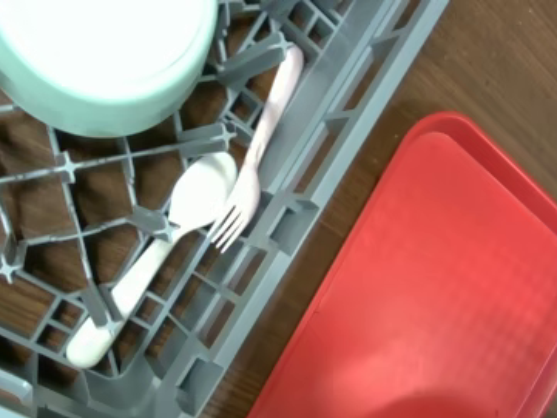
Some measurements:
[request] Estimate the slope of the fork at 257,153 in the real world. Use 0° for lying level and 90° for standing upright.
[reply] 22°
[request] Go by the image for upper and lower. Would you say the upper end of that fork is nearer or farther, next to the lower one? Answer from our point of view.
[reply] farther
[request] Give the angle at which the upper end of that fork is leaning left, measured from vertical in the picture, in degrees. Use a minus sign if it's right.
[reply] -20
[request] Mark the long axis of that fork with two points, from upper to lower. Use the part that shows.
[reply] 296,45 and 221,252
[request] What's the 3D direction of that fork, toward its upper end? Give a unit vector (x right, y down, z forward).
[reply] x=0.27, y=-0.83, z=0.48
